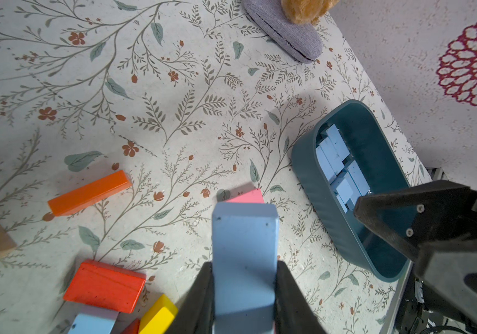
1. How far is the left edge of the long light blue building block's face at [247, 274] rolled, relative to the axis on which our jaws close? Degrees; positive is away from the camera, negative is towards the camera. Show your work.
Normal (right, down, forward): x=0.00, y=0.15, z=-0.99
Line between the fingertips: x=1.00, y=0.00, z=-0.06
Result: -3
